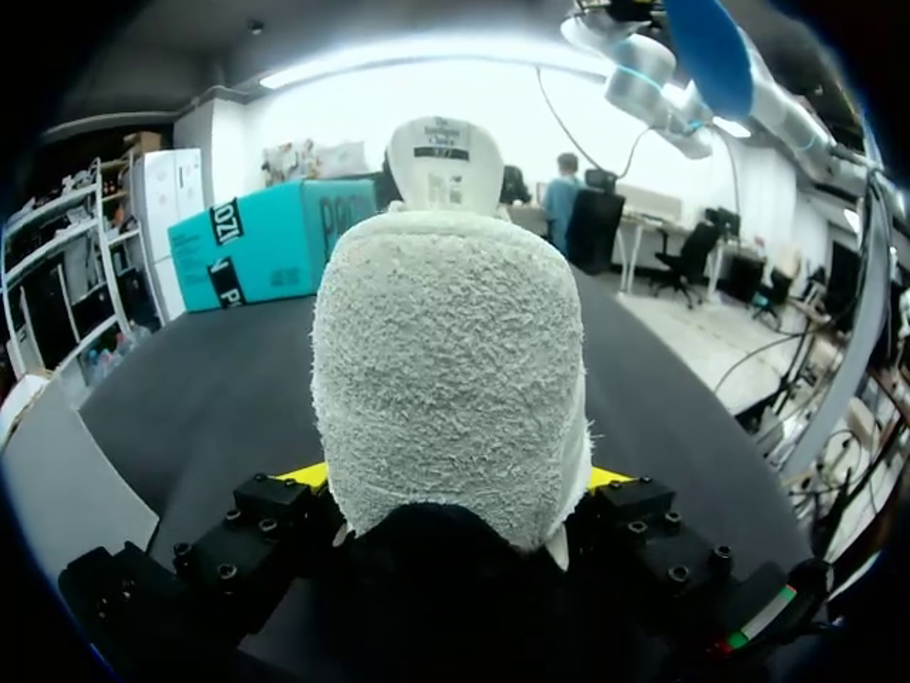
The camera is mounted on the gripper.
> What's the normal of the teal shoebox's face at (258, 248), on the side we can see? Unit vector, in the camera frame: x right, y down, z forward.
x=0.04, y=0.49, z=-0.87
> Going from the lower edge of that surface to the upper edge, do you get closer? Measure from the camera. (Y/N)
Y
